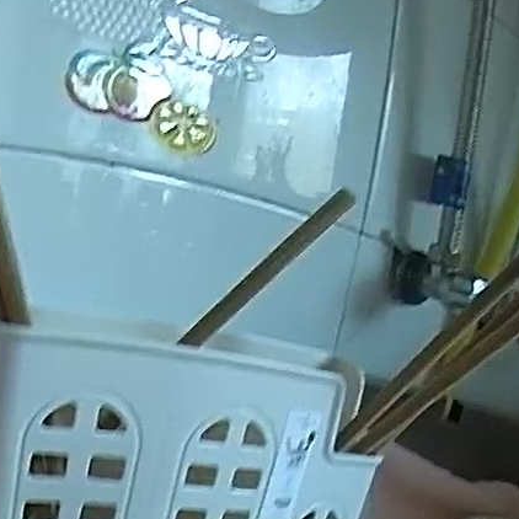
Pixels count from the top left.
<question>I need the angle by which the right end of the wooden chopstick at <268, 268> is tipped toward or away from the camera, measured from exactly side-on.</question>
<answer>Toward by 3°</answer>
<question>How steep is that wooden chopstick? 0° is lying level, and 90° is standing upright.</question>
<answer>59°</answer>
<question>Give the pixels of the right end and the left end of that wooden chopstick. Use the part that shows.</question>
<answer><352, 192> and <186, 348></answer>
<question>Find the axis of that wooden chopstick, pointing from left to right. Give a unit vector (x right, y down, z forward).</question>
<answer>x=0.70, y=-0.71, z=-0.05</answer>
